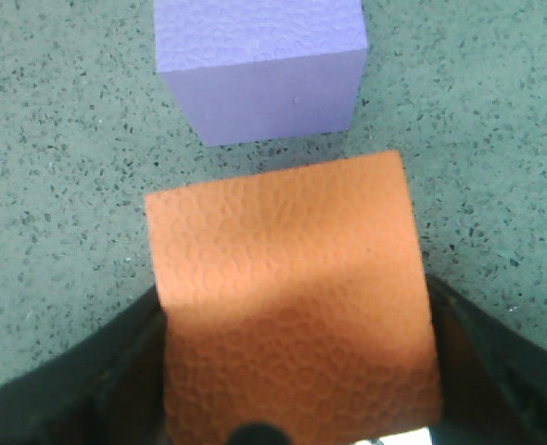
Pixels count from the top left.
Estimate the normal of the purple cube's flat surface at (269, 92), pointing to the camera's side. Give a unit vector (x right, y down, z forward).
x=0.10, y=0.98, z=-0.19

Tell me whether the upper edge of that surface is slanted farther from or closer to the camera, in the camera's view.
Closer to the camera.

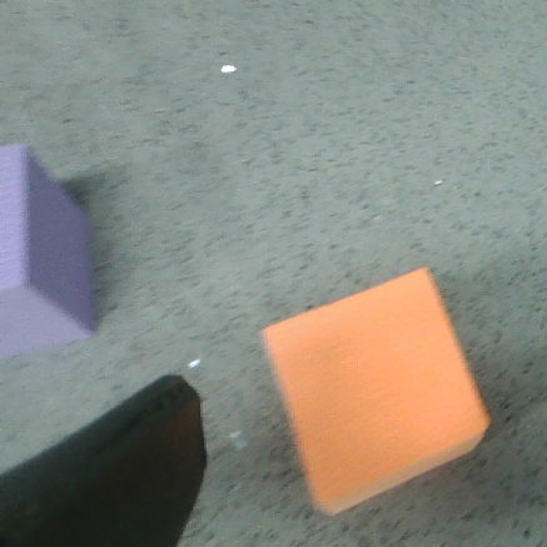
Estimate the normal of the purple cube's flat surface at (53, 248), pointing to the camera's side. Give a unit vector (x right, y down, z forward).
x=0.98, y=-0.20, z=-0.06

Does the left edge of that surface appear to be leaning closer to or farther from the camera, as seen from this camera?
Closer to the camera.

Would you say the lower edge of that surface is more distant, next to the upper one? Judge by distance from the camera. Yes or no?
No.

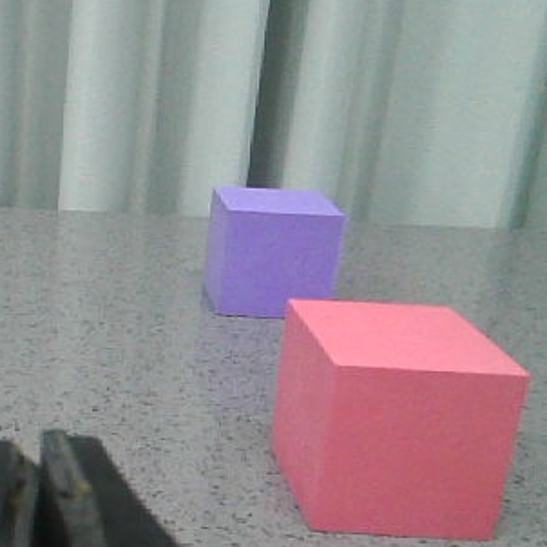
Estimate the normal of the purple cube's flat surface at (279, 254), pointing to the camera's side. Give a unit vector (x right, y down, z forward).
x=0.21, y=0.32, z=-0.92

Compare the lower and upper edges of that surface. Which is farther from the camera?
The lower edge.

